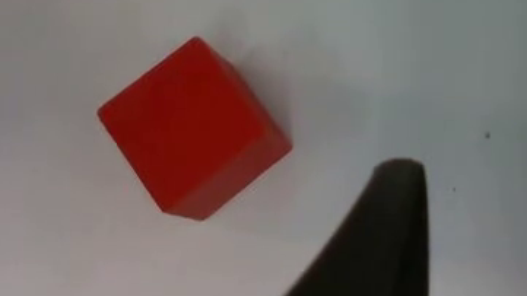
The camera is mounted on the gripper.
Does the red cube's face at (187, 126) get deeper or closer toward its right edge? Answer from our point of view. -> closer
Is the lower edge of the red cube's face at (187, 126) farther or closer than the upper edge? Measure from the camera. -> closer
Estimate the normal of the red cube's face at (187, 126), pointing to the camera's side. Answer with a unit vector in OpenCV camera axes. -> [-0.22, -0.16, -0.96]
